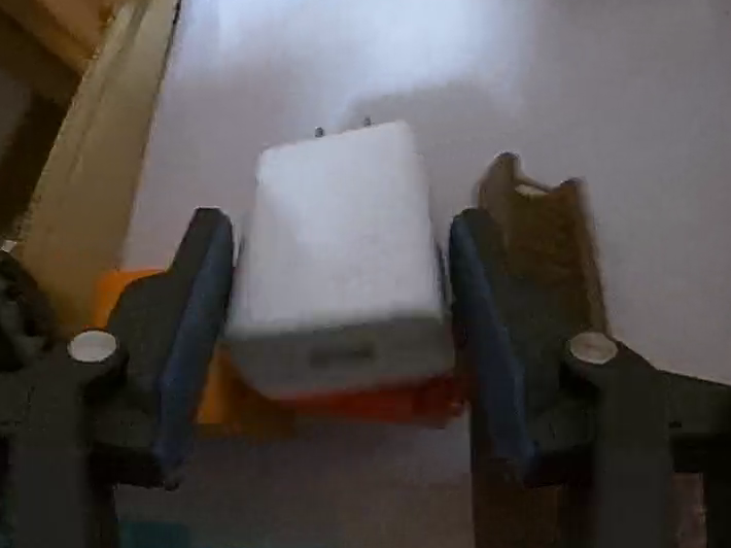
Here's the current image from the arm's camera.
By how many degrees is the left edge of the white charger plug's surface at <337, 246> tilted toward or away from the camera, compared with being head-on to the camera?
6 degrees away
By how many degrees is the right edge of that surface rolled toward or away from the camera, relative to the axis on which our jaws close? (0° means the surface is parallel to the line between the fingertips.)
4 degrees toward
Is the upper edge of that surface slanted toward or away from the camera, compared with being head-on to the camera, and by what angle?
42 degrees away
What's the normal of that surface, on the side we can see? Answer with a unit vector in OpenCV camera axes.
x=-0.04, y=-0.63, z=-0.77
